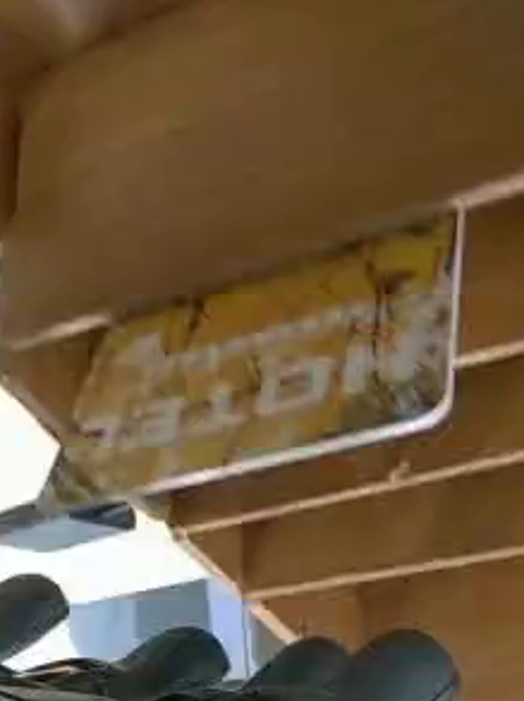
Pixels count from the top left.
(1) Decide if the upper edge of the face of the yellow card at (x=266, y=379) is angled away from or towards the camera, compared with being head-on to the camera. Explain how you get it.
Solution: Normal (right, down, forward): x=-0.46, y=-0.71, z=-0.53
Result: away
